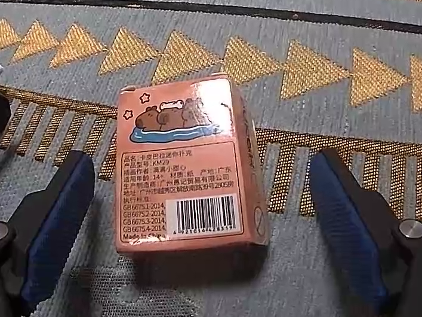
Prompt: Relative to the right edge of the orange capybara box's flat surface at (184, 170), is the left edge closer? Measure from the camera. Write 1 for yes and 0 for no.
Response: 0

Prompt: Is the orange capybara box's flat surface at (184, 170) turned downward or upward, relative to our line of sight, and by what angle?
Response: 17 degrees upward

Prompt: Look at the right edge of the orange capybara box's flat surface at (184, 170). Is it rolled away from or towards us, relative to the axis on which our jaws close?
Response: towards us

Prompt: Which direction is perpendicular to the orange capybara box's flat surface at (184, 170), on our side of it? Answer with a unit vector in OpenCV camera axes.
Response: [-0.16, -0.31, -0.94]

